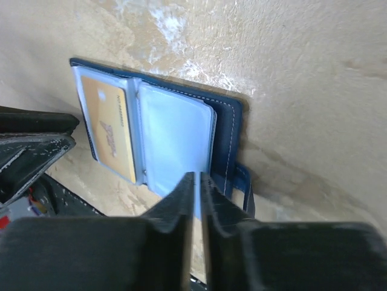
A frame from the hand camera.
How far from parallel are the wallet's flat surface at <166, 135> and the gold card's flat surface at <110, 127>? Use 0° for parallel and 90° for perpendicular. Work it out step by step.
Normal (right, down, forward): [-0.55, 0.45, -0.71]
Other normal: [-0.61, 0.41, -0.68]
Result: 4°.
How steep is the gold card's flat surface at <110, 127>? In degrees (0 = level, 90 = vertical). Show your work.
Normal (right, down, forward): [-0.61, 0.41, -0.68]
Up: [-0.56, 0.43, -0.71]
Result: 3°.
